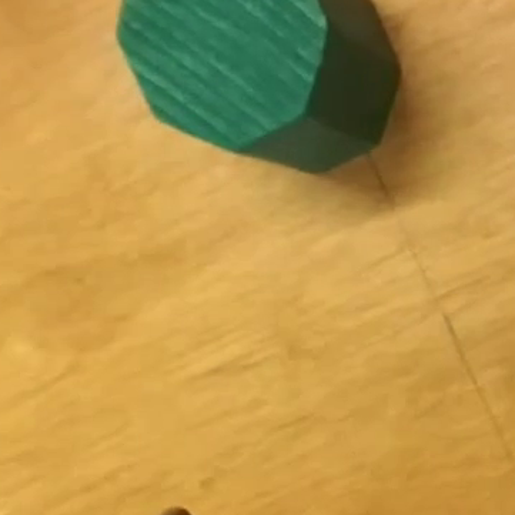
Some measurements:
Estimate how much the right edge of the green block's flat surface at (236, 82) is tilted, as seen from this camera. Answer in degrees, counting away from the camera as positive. -27
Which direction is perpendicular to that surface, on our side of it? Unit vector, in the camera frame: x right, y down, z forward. [-0.45, 0.03, -0.89]
